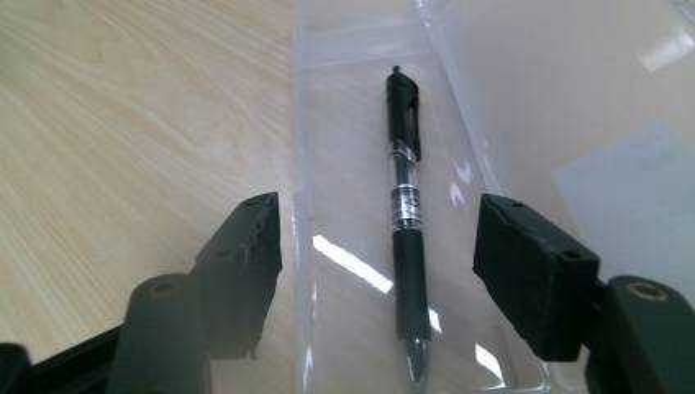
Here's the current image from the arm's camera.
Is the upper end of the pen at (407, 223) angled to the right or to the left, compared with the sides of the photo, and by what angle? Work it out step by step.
Ends: upper (399, 65); lower (415, 393)
Result: to the left by 3 deg
